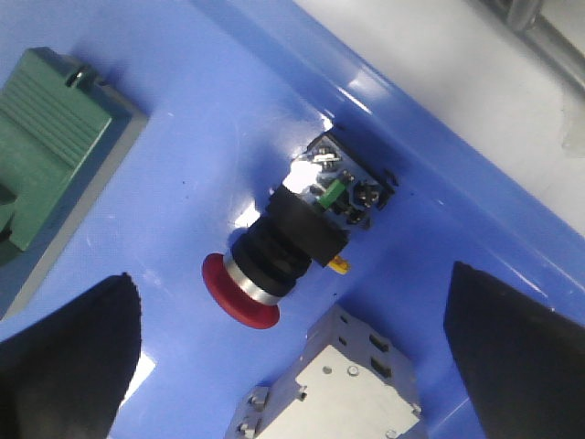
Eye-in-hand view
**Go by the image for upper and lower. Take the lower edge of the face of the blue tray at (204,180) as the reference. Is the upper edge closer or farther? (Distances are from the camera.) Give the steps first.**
Normal (right, down, forward): x=-0.17, y=0.22, z=-0.96
Result: closer

